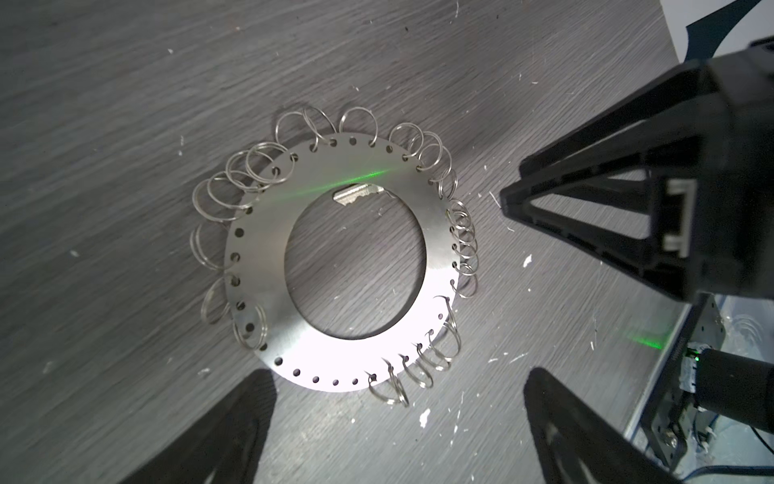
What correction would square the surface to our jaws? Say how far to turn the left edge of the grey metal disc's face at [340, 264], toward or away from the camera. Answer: Turn it away from the camera by 24 degrees.
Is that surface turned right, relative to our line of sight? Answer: Yep.
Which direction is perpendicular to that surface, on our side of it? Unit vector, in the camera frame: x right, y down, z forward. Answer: (0.39, -0.01, -0.92)
